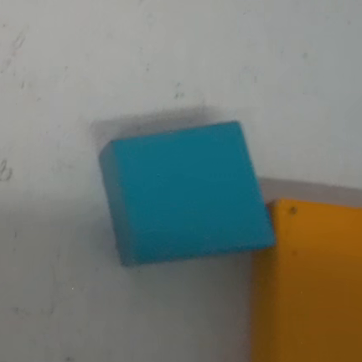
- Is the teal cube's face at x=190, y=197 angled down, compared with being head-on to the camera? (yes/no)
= no
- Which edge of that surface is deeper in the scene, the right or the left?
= right
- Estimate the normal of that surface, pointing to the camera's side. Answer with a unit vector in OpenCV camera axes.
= [0.35, -0.17, -0.92]
